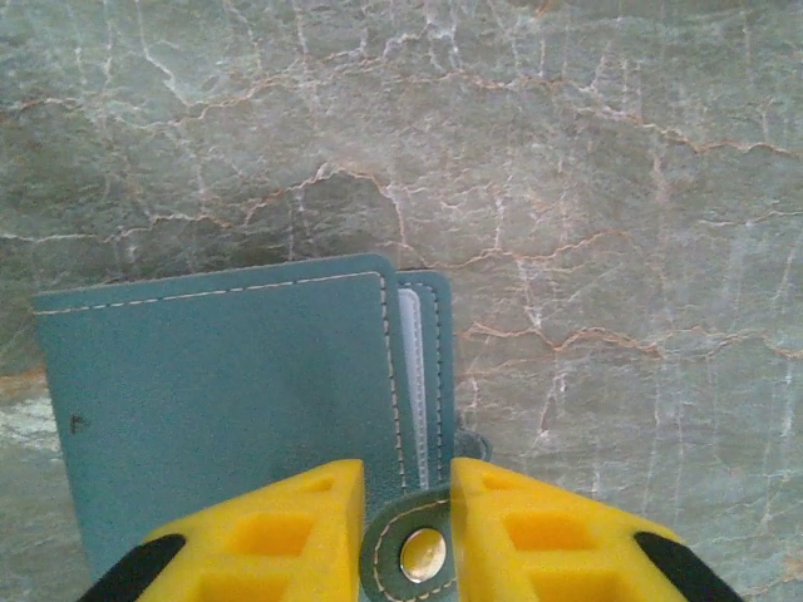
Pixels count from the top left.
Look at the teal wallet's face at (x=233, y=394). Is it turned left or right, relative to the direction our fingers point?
right
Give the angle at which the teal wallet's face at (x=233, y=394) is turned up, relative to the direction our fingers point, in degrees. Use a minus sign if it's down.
17
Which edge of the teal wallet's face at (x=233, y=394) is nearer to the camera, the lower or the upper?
upper
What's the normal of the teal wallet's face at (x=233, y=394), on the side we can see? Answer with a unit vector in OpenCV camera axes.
[0.13, 0.16, -0.98]
